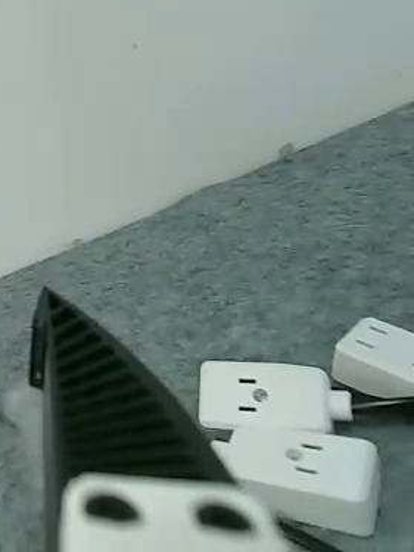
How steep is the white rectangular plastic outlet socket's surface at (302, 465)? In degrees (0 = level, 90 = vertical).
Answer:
8°
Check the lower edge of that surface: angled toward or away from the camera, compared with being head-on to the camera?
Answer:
Toward the camera
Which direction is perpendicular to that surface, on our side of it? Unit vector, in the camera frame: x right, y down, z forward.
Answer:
x=-0.21, y=-0.77, z=-0.60
